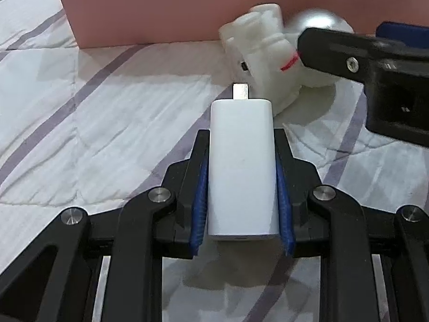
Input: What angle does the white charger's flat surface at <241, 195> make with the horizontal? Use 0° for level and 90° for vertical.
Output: 10 deg
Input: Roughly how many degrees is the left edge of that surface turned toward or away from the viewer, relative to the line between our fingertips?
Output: 3 deg toward the viewer
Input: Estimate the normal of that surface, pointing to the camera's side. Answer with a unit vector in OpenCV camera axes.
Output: x=0.00, y=-0.21, z=-0.98
